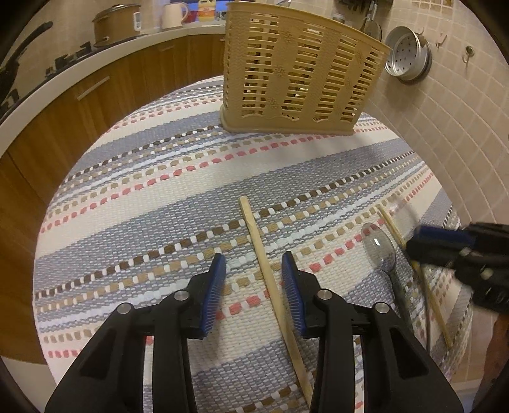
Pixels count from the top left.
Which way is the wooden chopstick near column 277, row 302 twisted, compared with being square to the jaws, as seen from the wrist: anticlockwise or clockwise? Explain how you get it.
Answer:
Ends: upper column 242, row 195; lower column 312, row 405
Axis, lower to upper (right, down, forward): [-0.28, -0.82, 0.50]
Fingers: [-0.01, -0.24, 0.97]
Result: Anticlockwise
